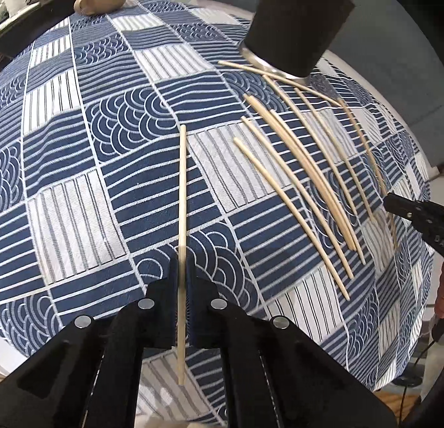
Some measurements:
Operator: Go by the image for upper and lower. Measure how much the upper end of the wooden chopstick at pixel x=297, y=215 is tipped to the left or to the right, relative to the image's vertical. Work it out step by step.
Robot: Ends: upper x=233, y=138; lower x=347, y=300
Result: left by 35°
